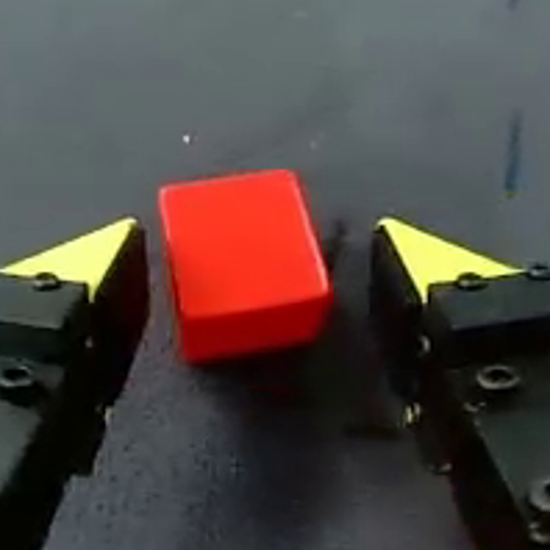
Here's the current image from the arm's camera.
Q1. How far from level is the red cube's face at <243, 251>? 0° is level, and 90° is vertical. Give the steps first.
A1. Normal (right, down, forward): [0.10, -0.41, -0.91]
Up: [0.07, -0.41, -0.91]
Result: 1°

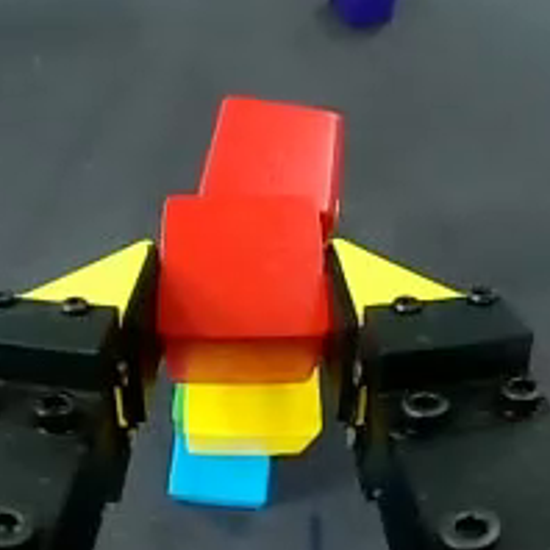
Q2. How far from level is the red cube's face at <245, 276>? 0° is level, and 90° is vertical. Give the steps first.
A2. Normal (right, down, forward): [0.05, -0.36, -0.93]
Up: [0.08, -0.45, -0.89]
Result: 6°

